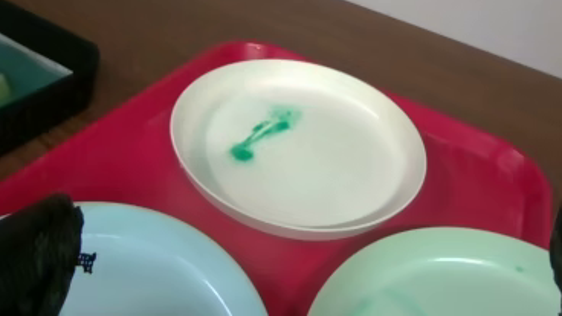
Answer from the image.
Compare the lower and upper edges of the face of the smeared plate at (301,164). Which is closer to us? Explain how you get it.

Normal (right, down, forward): (0.16, -0.72, -0.68)
Result: The lower edge

